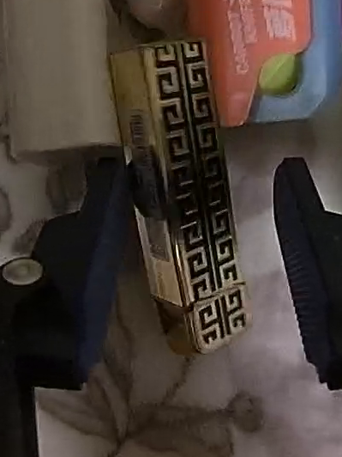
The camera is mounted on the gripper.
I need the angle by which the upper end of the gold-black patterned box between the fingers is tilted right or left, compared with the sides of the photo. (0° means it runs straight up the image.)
left by 10°

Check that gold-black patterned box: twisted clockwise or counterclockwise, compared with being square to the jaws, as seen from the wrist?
counterclockwise

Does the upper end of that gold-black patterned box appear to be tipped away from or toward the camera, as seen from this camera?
toward

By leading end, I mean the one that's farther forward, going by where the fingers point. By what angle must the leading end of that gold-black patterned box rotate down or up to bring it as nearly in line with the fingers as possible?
turn it down by 69°

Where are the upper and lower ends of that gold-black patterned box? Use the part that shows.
157,41 and 213,350

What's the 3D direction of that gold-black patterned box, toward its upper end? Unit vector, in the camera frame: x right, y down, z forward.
[-0.17, -0.95, -0.24]

